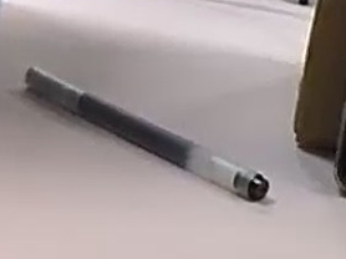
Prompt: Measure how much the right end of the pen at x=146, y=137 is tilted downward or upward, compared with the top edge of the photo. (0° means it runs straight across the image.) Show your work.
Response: Ends: right x=271, y=196; left x=24, y=75
Result: Downward by 26°

